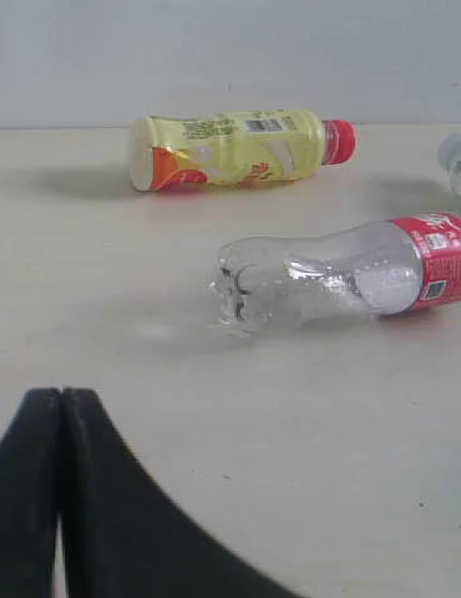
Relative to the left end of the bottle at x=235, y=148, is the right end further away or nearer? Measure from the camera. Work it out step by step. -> Ends: right x=354, y=141; left x=128, y=154
Axis, left to right (right, down, forward): [0.91, -0.10, 0.41]
Result: Further away.
